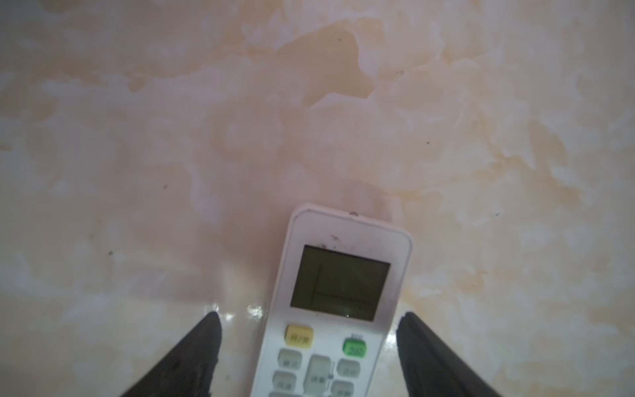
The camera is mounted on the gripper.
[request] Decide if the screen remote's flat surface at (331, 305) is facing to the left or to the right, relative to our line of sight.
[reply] right
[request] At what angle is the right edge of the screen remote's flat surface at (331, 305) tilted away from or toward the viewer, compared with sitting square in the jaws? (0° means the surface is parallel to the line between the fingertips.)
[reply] 7 degrees away
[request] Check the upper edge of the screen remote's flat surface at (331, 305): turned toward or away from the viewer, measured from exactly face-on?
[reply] toward
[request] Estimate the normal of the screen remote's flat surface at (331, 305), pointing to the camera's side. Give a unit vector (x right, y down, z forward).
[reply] x=0.17, y=0.17, z=-0.97
